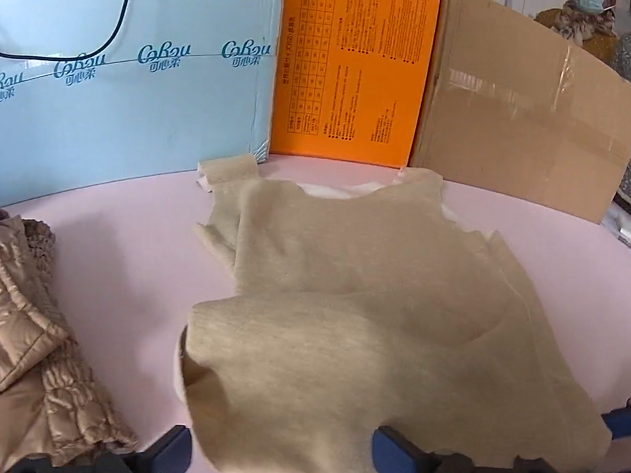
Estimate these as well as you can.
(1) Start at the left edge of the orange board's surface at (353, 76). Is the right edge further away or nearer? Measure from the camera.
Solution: further away
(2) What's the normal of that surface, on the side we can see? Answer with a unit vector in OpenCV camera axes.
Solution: (0.08, 0.48, -0.87)
